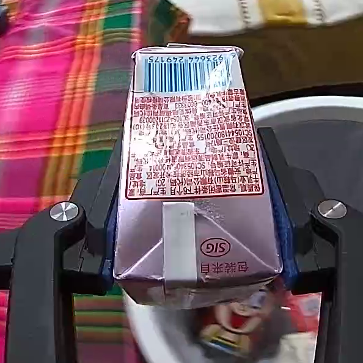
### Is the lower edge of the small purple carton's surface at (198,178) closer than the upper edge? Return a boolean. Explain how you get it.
Normal (right, down, forward): (-0.01, -0.41, -0.91)
Result: true

